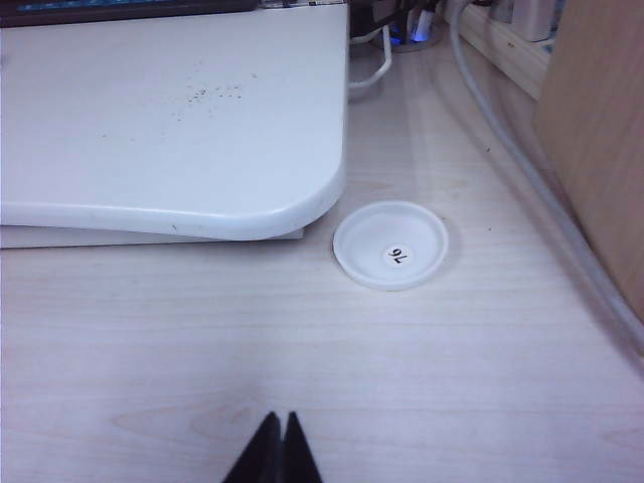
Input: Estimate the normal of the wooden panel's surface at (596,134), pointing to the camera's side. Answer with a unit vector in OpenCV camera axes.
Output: (-1.00, 0.02, 0.07)
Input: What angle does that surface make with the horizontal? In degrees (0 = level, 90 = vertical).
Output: 89 degrees
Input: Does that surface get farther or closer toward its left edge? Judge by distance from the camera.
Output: farther
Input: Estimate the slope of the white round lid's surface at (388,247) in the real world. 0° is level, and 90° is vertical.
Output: 4 degrees
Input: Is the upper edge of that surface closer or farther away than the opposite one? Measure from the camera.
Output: farther away
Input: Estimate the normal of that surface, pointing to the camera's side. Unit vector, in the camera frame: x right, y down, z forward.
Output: (-0.08, -0.62, -0.78)
